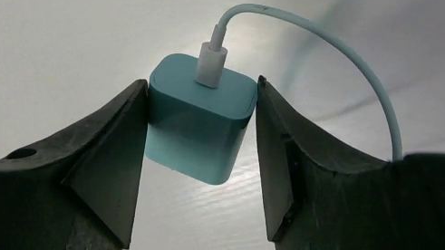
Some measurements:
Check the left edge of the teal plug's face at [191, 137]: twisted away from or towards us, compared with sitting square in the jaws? Away from us
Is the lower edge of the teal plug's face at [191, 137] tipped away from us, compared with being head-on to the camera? Yes
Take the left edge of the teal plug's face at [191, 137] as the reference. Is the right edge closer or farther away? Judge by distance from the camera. Closer
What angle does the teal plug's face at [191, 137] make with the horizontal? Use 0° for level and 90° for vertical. 23 degrees
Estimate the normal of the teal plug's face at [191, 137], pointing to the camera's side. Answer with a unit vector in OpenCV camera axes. [-0.23, 0.65, -0.72]
